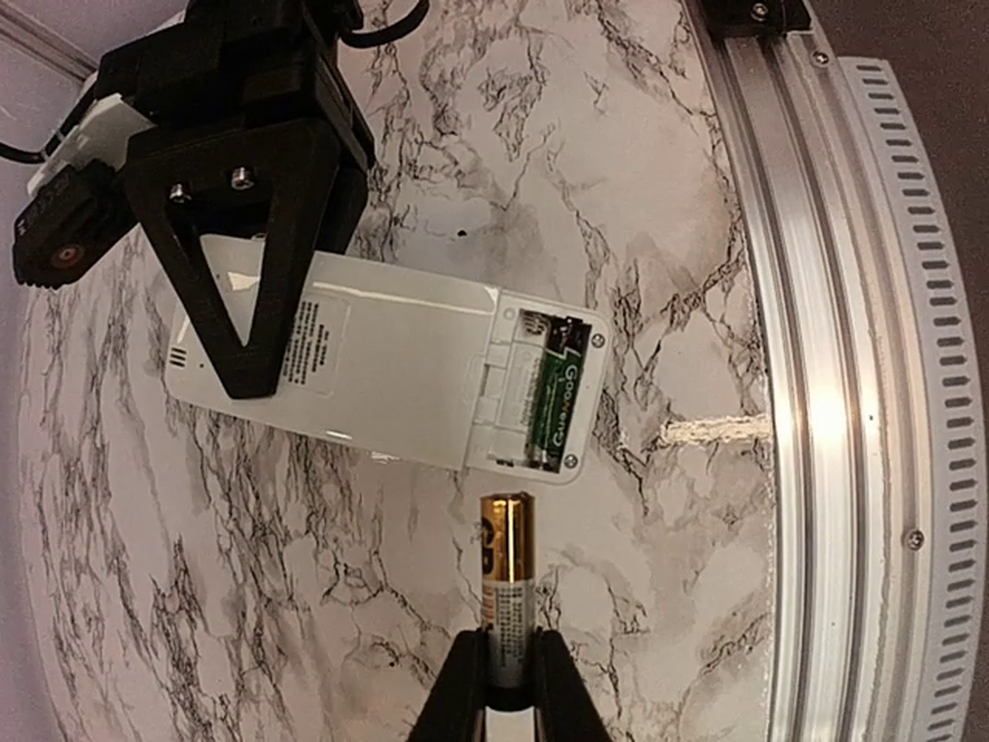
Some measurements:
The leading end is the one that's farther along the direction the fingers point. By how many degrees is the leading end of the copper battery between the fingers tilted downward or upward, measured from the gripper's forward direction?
55° upward.
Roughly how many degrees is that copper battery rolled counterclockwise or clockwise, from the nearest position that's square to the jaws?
0°.
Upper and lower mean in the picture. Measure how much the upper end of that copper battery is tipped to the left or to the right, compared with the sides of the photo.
1° to the left.
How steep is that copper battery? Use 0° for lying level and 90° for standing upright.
5°.
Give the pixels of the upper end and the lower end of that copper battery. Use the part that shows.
x=505, y=494 and x=511, y=710
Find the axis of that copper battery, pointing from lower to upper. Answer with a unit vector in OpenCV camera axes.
(-0.02, -0.98, 0.22)
